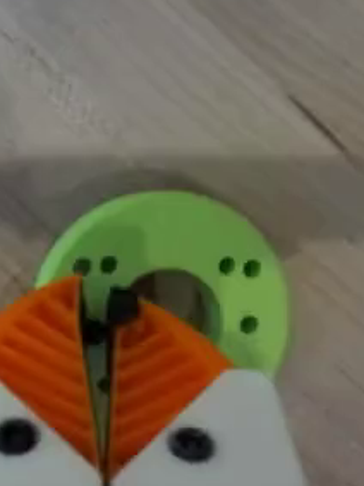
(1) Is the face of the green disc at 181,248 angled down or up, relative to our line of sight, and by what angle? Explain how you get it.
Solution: Normal (right, down, forward): [0.19, 0.05, -0.98]
Result: 4° down
